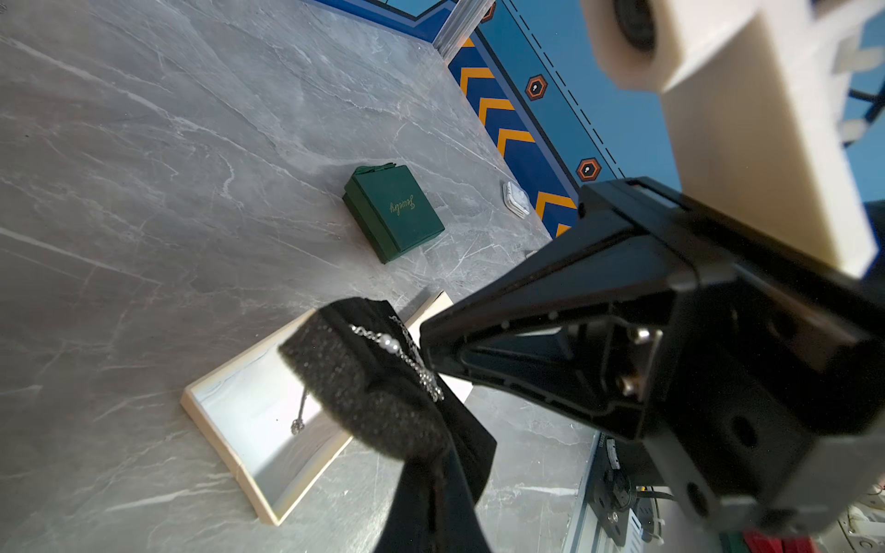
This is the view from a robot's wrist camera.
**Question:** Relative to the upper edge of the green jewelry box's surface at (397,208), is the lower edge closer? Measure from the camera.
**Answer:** Yes.

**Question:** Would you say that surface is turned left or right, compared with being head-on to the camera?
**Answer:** Right.

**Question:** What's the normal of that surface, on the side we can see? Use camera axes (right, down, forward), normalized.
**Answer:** (0.65, -0.40, -0.65)

